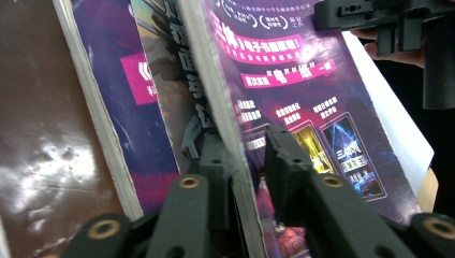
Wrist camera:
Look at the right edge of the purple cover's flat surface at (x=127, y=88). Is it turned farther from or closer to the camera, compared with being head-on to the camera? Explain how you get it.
Normal (right, down, forward): x=0.66, y=-0.42, z=-0.62
Result: farther from the camera
